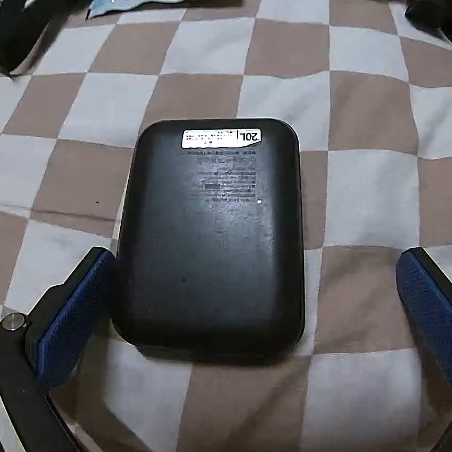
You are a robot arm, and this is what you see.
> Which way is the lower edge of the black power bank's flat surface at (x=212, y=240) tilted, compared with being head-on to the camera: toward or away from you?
Toward me.
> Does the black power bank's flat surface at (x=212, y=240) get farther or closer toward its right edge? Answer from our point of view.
Closer.
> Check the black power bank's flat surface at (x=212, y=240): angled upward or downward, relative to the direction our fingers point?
Upward.
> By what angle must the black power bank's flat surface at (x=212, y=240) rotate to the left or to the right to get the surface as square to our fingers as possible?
Turn it 3° to the right.
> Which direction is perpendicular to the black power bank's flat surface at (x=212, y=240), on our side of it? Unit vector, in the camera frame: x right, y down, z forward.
[-0.12, -0.26, -0.96]
